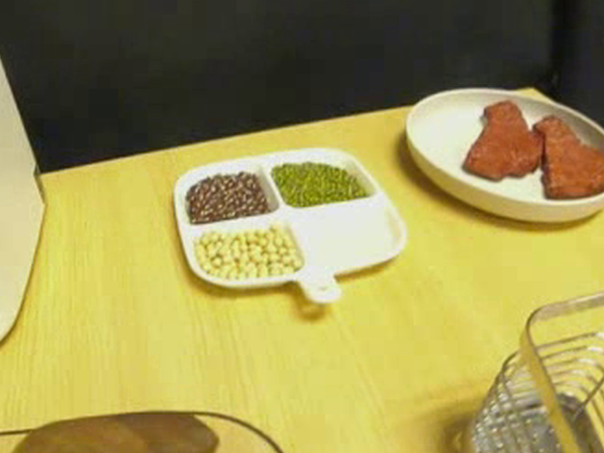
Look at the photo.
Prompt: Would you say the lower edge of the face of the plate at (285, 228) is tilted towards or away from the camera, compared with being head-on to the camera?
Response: Towards the camera.

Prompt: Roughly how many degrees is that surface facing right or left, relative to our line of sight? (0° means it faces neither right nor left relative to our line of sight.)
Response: 2 degrees left.

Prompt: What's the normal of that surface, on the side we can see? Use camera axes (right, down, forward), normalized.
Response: (0.00, -0.78, -0.62)

